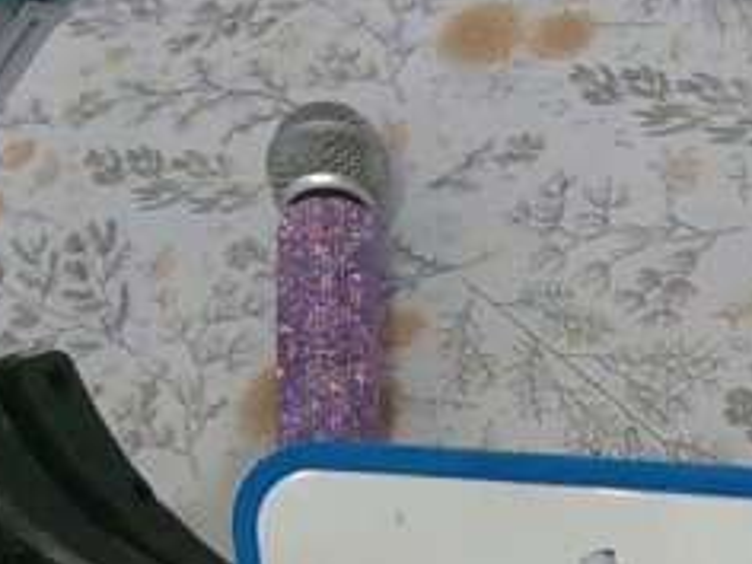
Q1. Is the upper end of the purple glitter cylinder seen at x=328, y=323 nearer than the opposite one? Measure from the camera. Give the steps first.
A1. Ends: upper x=323, y=195; lower x=334, y=445
Axis, lower to upper (right, down, forward): (-0.03, -0.80, 0.60)
Result: no

